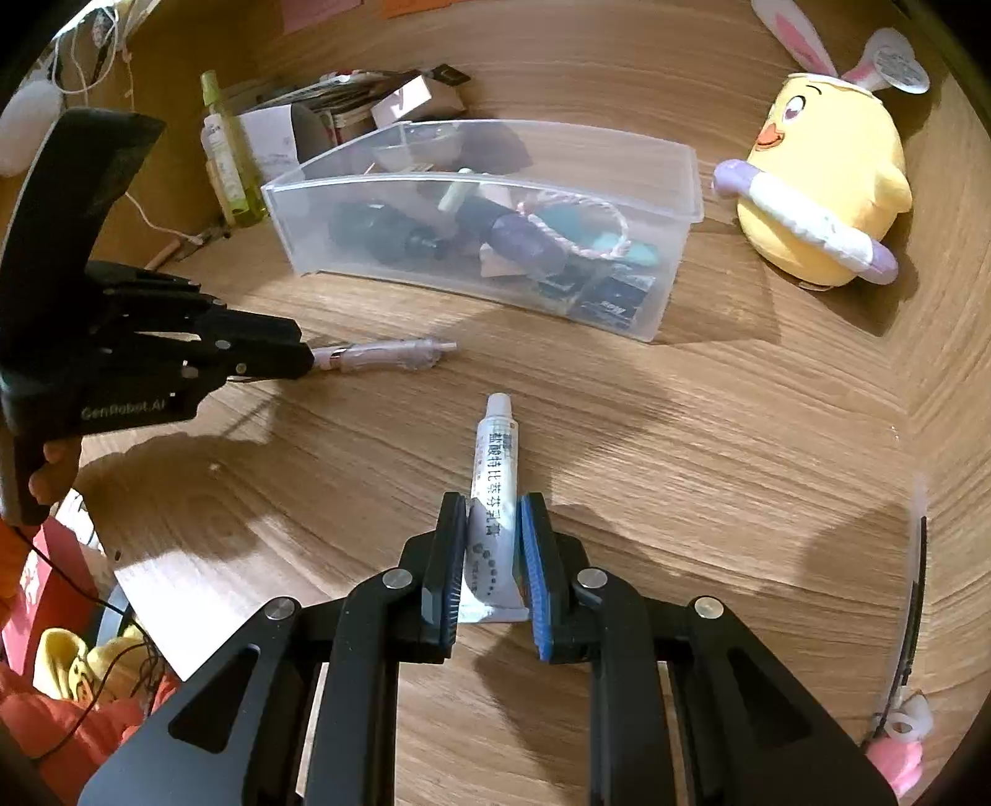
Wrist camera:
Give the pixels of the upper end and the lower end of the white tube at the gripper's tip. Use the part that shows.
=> (499, 393) and (487, 623)
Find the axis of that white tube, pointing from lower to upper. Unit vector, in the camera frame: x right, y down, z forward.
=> (0.04, -0.74, 0.67)
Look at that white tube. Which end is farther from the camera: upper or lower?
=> The upper end
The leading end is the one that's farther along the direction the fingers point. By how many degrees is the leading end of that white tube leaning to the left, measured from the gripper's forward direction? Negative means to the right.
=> -4
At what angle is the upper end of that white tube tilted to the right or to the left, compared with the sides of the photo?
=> To the right by 3°
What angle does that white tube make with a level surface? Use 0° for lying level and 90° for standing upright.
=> 3°
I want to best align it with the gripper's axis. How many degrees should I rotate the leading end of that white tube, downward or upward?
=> Turn it downward by 35°
